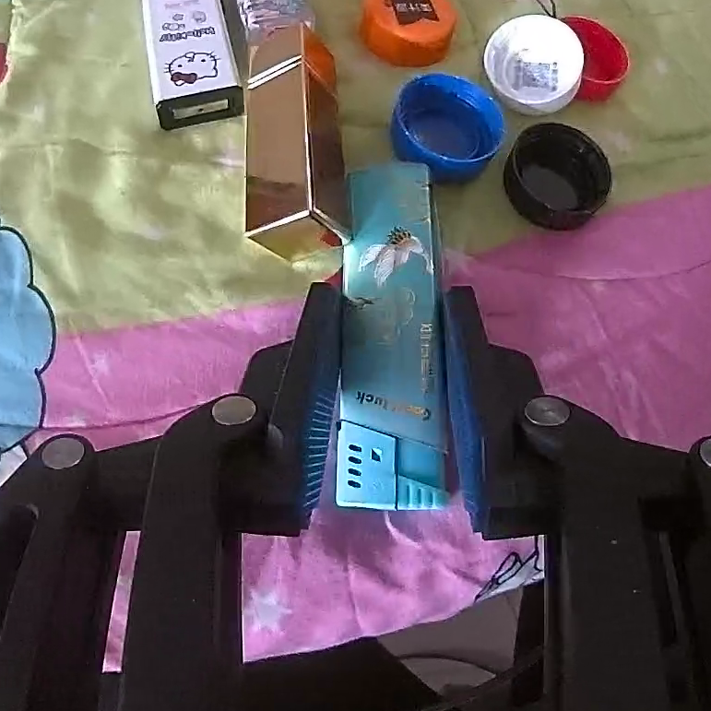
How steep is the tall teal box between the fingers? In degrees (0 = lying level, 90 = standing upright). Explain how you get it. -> Ends: upper (395,163); lower (394,509)
Axis, lower to upper (right, down, forward): [0.04, -0.96, 0.29]
Up: [0.12, -0.26, -0.96]
Result: 1 degree
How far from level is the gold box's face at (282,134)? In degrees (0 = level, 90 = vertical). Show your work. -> Normal (right, down, forward): [-0.45, -0.16, -0.88]
Up: [0.12, -0.26, -0.96]
Result: 34 degrees
